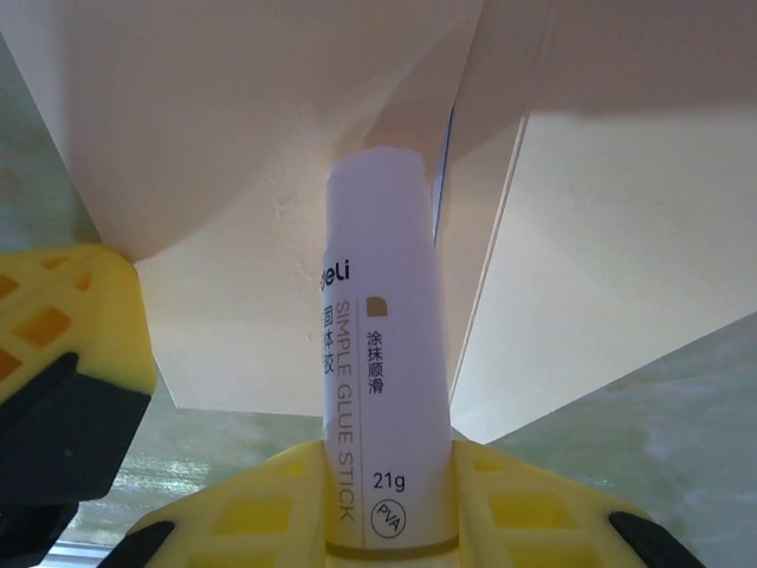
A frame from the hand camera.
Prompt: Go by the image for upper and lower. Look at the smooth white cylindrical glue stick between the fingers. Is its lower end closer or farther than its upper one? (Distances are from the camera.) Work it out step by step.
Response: Ends: lower (386, 557); upper (379, 148)
Axis, upper to lower (right, down, forward): [0.02, 0.96, -0.30]
Result: closer

